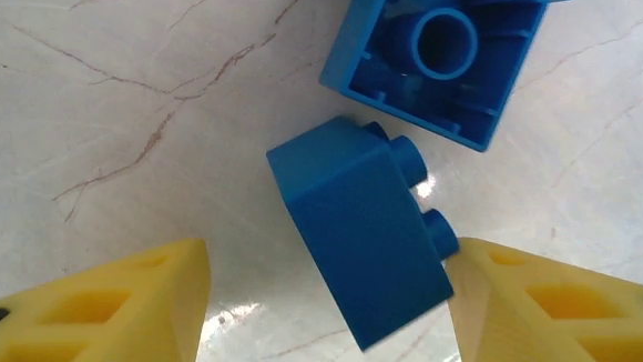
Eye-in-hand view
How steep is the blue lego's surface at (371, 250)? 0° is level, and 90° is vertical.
4°

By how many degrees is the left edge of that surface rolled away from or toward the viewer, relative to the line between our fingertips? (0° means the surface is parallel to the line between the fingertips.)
Toward the viewer by 8°

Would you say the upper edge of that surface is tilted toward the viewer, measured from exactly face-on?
Yes

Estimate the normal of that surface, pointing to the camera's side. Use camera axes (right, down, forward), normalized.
(0.14, 0.27, -0.95)

